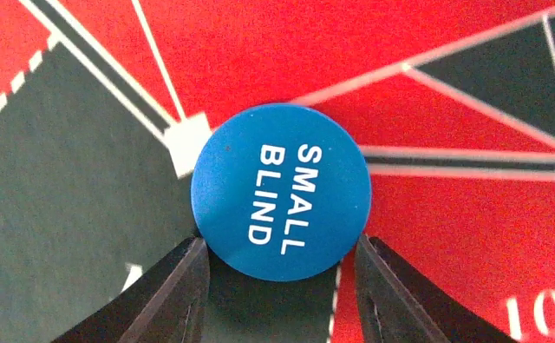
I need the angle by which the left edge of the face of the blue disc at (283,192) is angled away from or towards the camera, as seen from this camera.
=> Towards by 2°
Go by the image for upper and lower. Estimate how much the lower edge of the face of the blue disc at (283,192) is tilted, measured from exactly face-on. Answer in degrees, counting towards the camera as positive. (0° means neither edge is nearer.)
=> -15
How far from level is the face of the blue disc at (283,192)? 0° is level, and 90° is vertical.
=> 2°
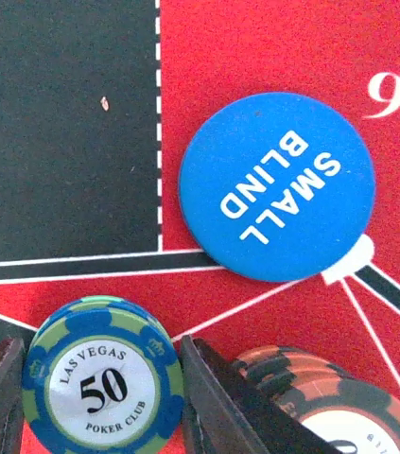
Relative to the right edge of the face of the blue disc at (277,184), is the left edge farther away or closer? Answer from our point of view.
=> Closer
